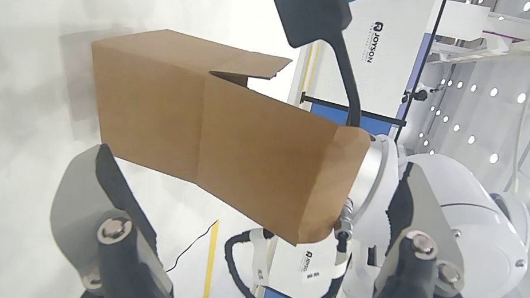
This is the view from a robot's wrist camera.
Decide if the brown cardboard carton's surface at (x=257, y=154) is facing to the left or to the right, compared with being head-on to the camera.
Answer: left
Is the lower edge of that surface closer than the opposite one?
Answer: no
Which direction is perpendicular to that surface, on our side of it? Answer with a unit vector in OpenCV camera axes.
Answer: x=-0.50, y=0.31, z=-0.81
